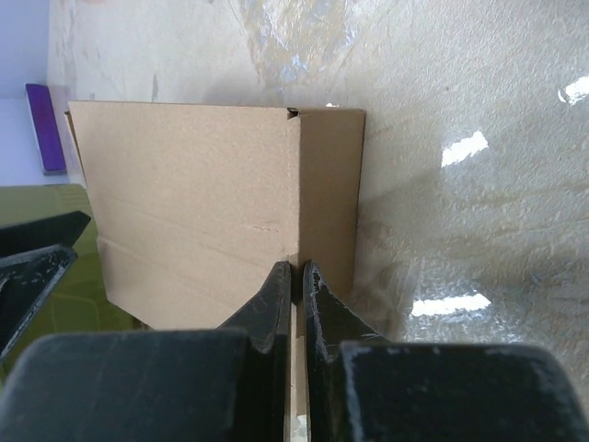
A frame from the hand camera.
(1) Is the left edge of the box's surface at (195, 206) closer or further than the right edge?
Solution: Further
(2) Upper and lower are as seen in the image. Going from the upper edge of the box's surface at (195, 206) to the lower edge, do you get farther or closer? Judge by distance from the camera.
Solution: Farther
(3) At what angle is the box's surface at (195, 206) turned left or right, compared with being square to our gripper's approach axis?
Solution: 40 deg left
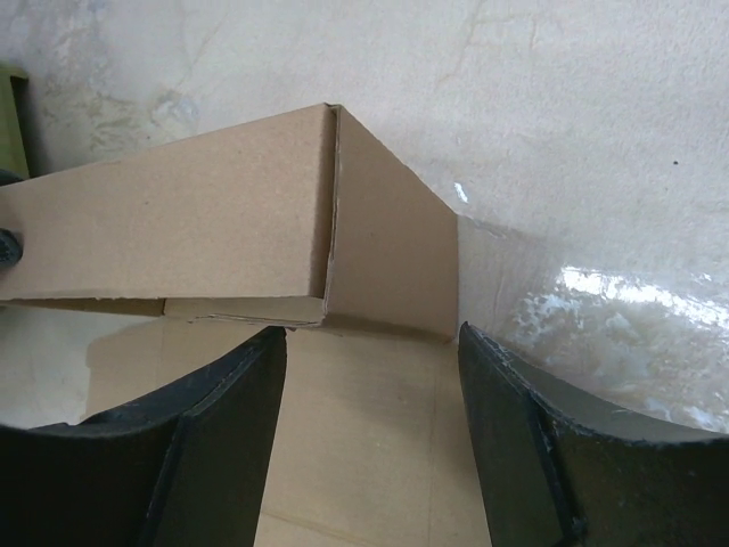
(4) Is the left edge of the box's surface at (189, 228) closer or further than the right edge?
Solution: Further
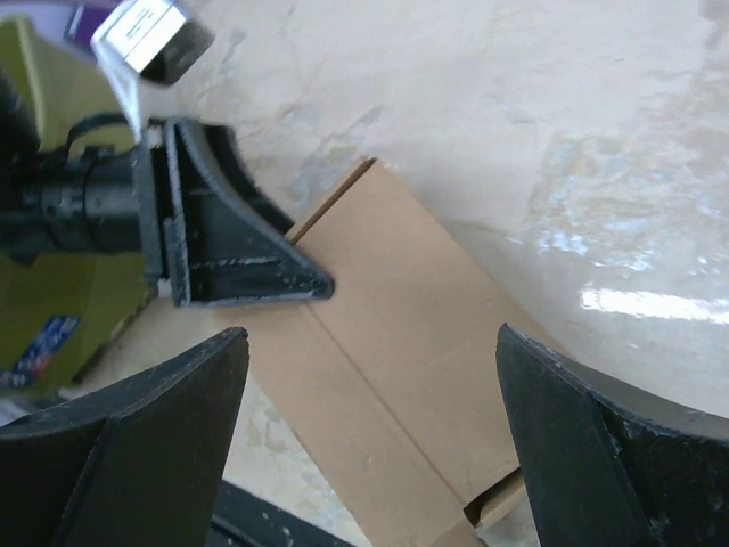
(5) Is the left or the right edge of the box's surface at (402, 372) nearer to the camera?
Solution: Right
